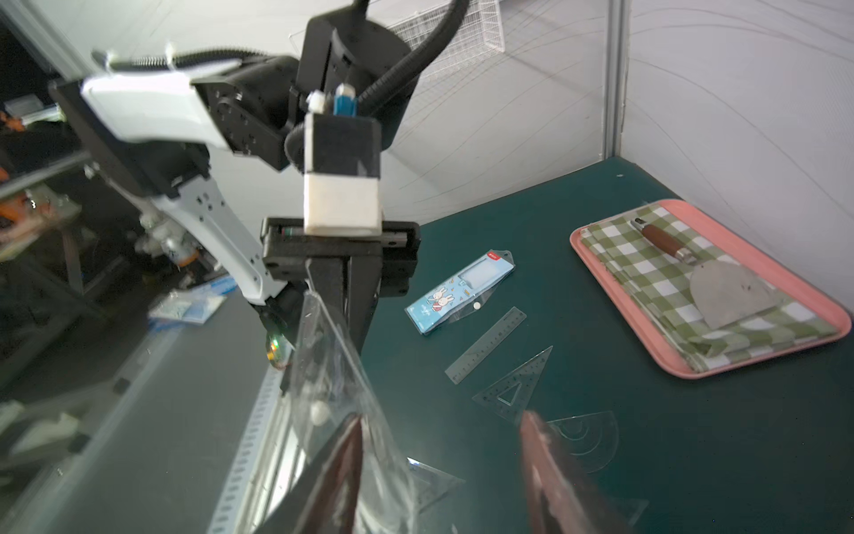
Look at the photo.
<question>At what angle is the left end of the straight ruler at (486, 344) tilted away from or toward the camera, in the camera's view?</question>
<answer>18° toward the camera.</answer>
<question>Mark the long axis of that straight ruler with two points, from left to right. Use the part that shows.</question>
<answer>(450, 379) and (521, 310)</answer>
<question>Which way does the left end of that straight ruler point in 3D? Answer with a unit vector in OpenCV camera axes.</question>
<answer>(-0.77, 0.56, -0.31)</answer>
